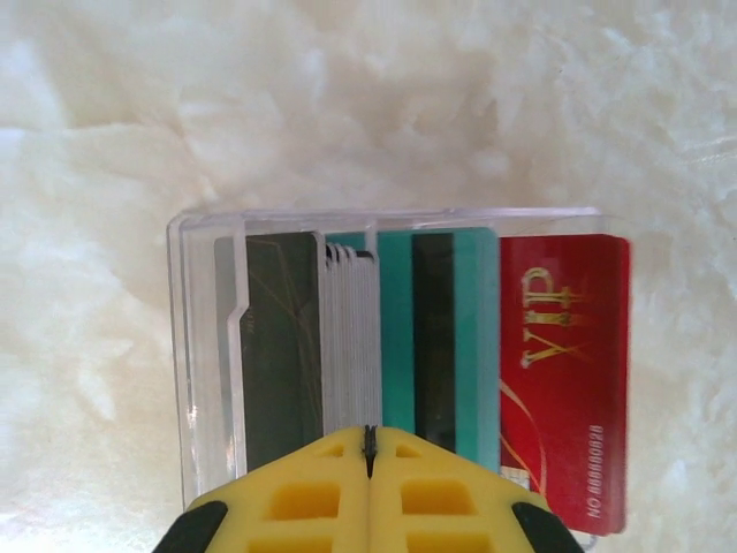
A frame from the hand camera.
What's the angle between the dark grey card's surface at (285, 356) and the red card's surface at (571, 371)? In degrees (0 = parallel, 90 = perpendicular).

8°

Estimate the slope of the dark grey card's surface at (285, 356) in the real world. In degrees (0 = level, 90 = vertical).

44°

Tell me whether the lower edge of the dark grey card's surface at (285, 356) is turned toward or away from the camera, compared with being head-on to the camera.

Away from the camera

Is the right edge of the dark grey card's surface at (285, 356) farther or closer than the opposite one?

Closer

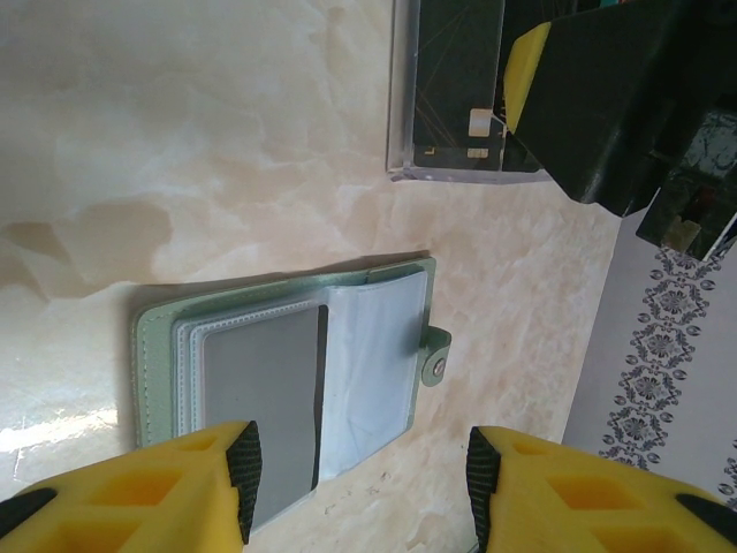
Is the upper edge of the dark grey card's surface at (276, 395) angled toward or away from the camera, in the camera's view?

Toward the camera

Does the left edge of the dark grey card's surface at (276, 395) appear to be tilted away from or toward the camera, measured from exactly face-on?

Toward the camera

